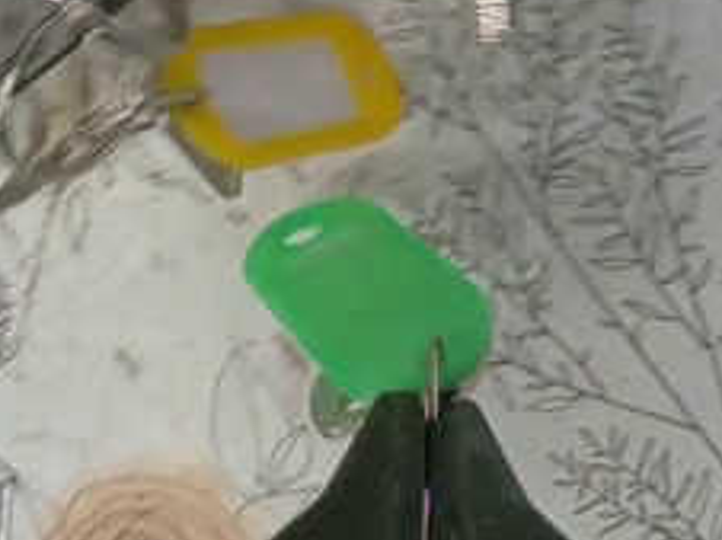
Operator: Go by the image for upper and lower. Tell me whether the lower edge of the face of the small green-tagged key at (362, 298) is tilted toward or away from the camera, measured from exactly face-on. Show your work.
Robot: Normal (right, down, forward): x=-0.31, y=-0.79, z=-0.53
Result: Toward
